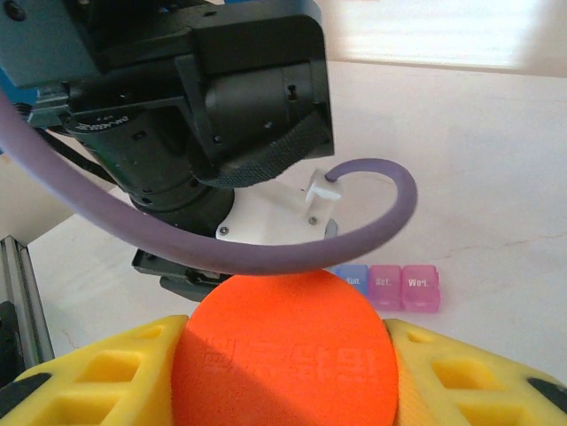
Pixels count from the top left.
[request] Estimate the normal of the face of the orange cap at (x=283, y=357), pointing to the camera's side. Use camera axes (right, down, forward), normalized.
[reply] x=-0.04, y=-0.55, z=-0.83
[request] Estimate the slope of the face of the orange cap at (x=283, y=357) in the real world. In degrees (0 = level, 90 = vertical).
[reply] 21°
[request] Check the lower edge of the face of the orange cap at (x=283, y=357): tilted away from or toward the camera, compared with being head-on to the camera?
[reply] toward
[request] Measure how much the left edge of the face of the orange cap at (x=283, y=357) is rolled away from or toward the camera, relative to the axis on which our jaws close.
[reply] 2° away
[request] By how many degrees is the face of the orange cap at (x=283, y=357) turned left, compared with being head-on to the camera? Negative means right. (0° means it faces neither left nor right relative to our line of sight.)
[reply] 2
